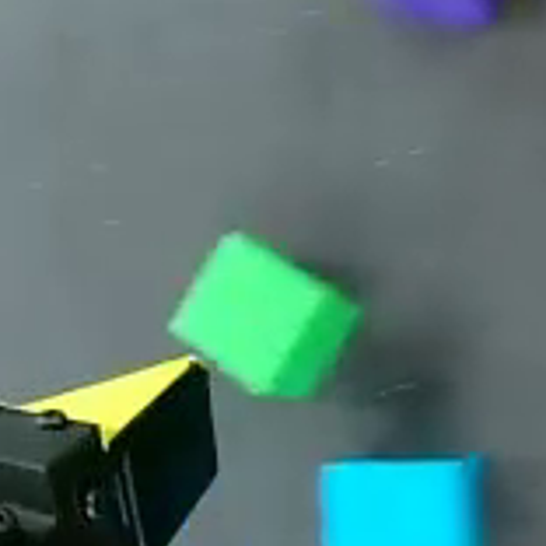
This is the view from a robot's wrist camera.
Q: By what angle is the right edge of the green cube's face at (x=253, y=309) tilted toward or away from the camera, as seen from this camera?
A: 26 degrees toward
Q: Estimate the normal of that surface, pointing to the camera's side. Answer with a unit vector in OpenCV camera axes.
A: [-0.40, -0.20, -0.89]
